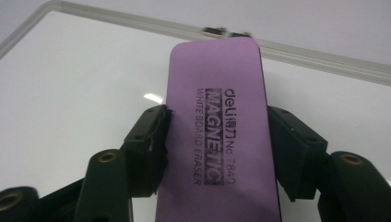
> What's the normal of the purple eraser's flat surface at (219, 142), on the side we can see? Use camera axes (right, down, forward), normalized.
x=-0.16, y=-0.33, z=-0.93
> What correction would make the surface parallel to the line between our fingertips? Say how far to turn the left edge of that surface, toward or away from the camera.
turn it 10 deg toward the camera
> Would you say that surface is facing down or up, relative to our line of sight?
up
